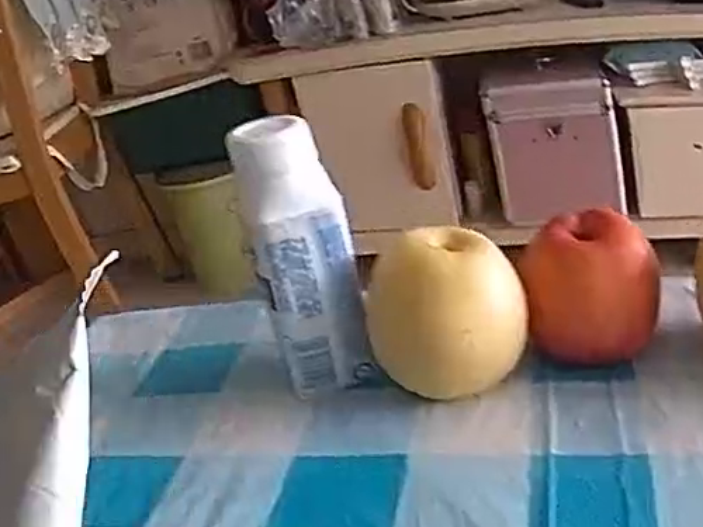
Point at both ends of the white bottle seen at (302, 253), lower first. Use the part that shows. (334, 391) and (264, 117)
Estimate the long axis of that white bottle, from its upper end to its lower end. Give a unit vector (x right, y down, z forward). [0.19, 0.92, 0.34]
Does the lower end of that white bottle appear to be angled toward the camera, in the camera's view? No
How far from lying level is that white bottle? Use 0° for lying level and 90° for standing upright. 87°
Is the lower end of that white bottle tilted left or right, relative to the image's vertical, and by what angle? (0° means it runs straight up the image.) Right by 14°
